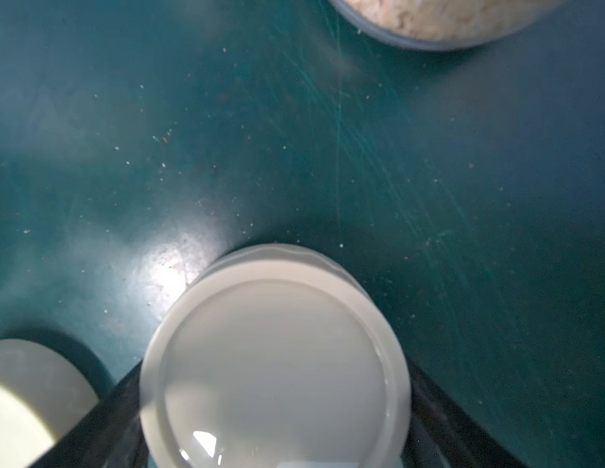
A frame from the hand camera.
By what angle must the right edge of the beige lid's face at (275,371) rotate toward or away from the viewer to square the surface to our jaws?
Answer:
turn it 2° away from the viewer
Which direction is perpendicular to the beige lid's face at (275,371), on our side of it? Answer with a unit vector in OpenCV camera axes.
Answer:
[0.10, 0.05, -0.99]
